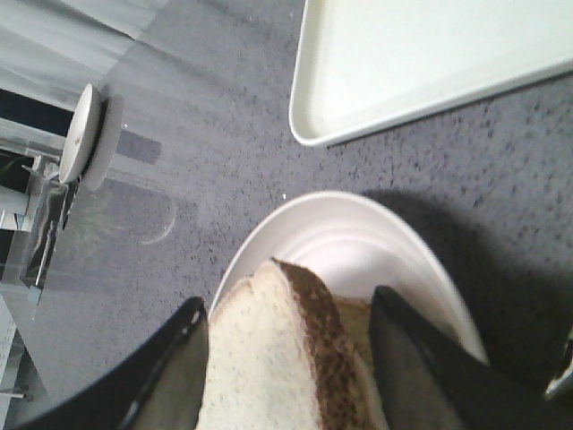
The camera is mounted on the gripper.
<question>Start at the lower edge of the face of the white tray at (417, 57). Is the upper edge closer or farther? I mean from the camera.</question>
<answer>farther</answer>
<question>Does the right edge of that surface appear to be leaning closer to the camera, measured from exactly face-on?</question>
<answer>yes</answer>
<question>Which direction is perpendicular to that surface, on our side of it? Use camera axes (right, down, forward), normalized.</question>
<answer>(-0.79, -0.26, -0.55)</answer>
